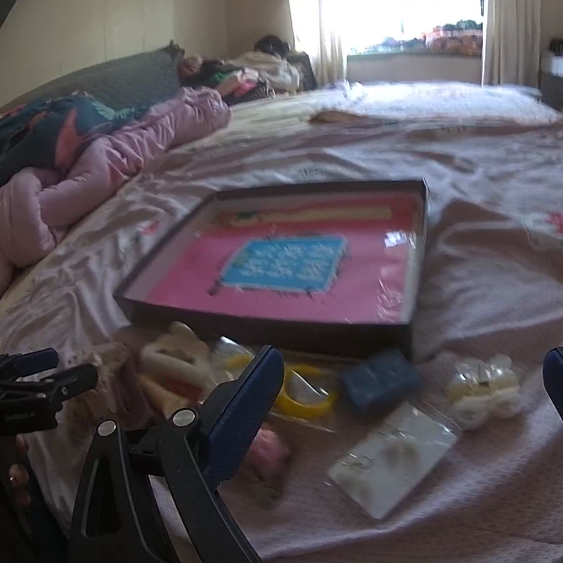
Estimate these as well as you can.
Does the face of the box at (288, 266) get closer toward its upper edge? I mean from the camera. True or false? false
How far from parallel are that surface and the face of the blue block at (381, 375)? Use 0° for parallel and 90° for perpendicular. 3°
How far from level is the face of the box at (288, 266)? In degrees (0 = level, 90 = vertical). 1°
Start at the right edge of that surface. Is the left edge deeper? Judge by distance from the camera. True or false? true
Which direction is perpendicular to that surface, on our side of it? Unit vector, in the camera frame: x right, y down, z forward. (-0.27, -0.75, -0.60)
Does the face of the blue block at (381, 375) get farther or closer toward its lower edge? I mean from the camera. closer
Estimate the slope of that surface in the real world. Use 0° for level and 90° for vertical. 3°
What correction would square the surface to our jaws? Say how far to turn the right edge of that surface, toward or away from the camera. turn it 3° away from the camera
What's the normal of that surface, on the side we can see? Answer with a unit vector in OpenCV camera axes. (-0.30, -0.72, -0.62)
